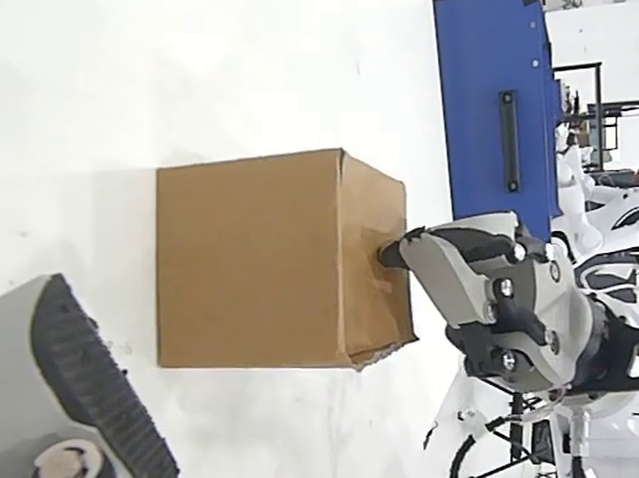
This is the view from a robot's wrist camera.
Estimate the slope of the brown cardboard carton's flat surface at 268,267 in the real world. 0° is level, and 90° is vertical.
87°
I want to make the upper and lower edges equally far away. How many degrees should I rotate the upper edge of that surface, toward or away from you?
turn it toward me by 2°
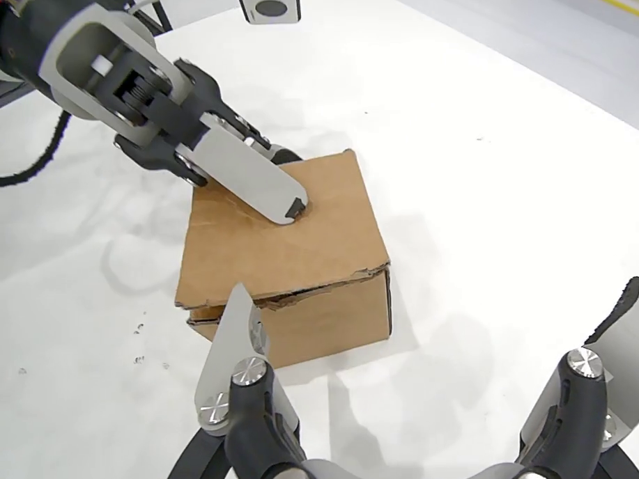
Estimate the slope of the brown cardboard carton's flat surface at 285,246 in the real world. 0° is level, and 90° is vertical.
4°
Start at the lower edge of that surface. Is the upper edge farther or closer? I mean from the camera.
farther
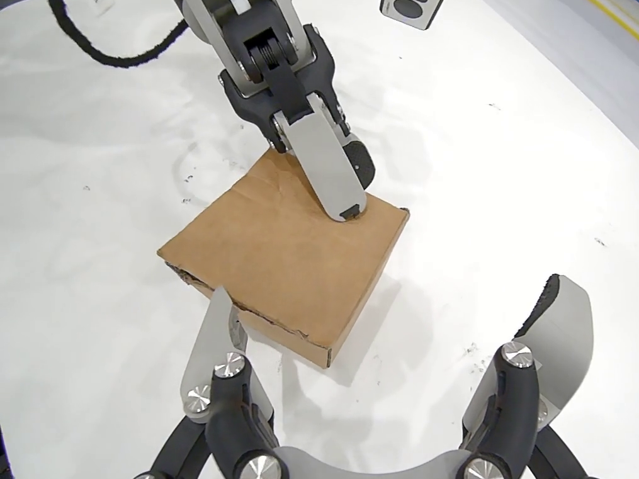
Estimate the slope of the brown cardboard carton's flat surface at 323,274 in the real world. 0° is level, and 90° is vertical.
2°
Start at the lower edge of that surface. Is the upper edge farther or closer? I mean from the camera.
farther
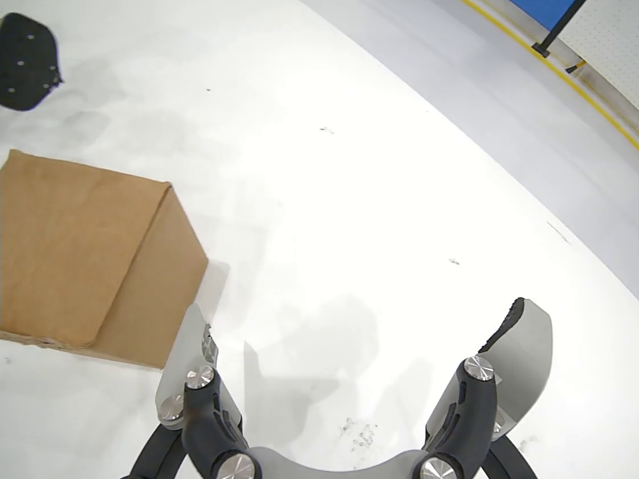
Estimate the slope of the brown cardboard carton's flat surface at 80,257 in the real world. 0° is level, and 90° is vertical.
0°
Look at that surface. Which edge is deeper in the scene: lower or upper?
the upper edge
